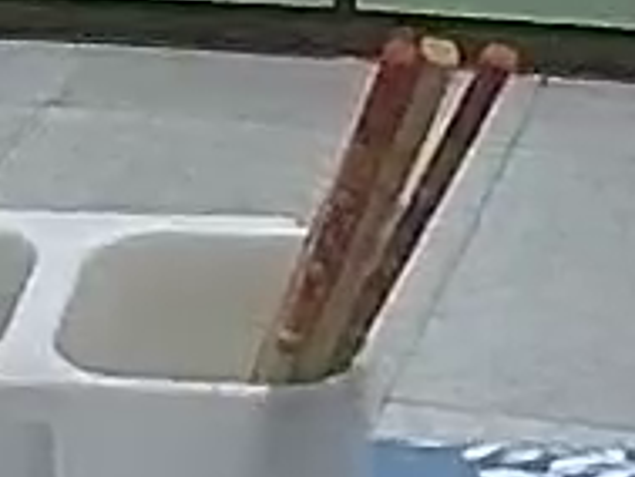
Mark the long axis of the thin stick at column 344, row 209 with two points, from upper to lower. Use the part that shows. column 420, row 34 and column 266, row 384
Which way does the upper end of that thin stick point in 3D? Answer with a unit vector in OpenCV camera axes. (0.27, -0.62, -0.74)
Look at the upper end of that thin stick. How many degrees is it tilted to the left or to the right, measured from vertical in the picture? 24° right.
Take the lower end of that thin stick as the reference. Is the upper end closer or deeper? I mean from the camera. Closer.
